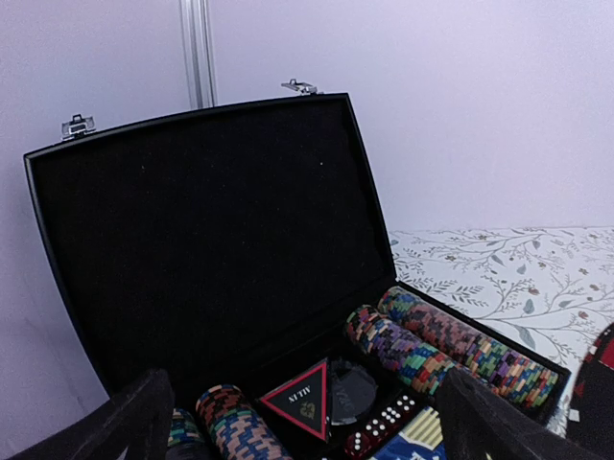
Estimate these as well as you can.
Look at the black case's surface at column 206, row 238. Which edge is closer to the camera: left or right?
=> left
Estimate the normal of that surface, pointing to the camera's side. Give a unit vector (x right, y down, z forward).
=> [0.55, -0.01, -0.84]
